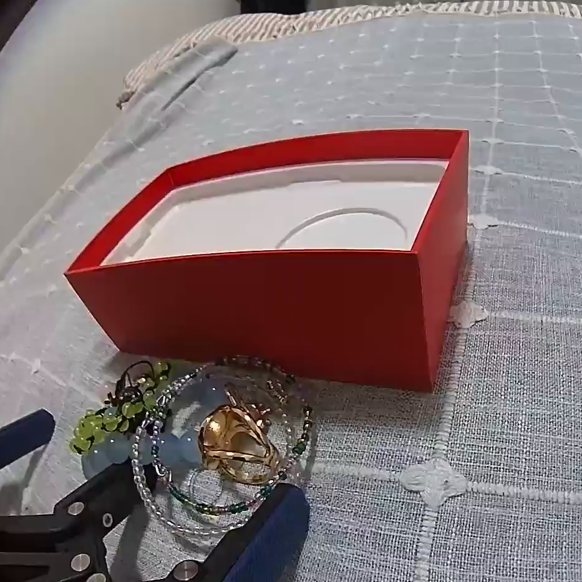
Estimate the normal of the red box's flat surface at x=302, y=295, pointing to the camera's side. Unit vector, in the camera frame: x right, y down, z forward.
x=-0.41, y=0.65, z=-0.63
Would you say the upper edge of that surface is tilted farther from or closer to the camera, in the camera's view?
closer
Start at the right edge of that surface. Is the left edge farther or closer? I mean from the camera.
farther
